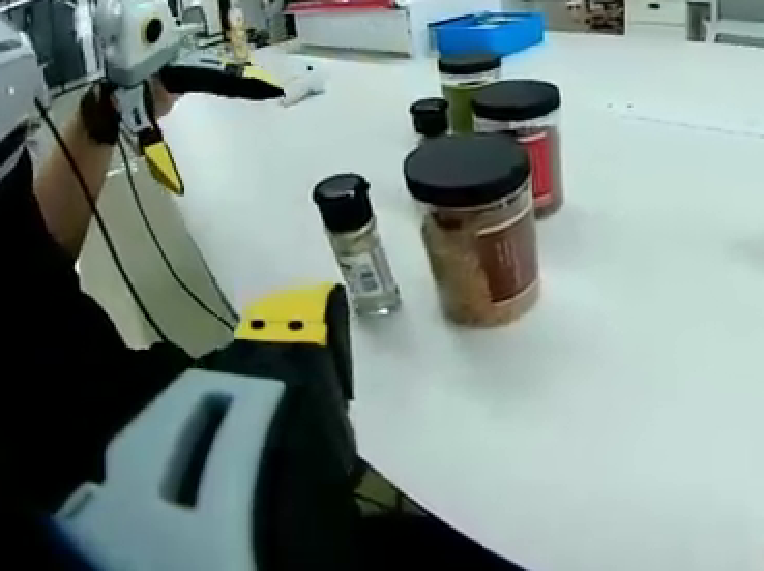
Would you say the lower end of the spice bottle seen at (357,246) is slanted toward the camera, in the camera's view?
No.
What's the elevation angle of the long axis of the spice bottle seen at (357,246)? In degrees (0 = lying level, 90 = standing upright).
90°.
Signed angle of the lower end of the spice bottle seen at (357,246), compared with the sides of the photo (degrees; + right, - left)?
18
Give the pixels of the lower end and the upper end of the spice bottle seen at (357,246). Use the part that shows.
(382,315) and (336,175)
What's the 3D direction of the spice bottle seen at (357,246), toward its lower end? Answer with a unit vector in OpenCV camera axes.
(0.23, 0.75, 0.62)
